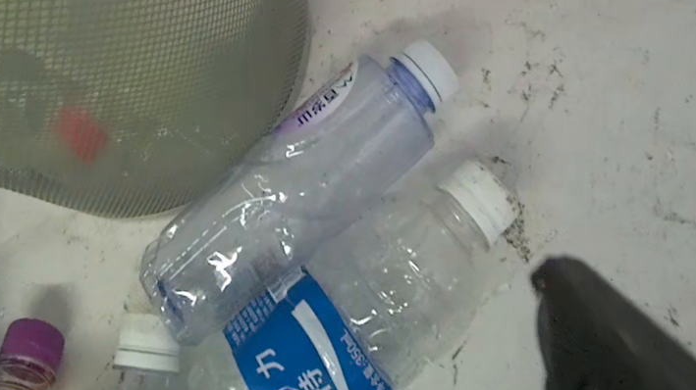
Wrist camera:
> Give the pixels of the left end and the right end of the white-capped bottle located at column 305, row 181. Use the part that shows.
column 157, row 311 and column 445, row 59
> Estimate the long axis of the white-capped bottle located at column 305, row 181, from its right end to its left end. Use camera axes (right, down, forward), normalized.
x=-0.78, y=0.63, z=-0.01
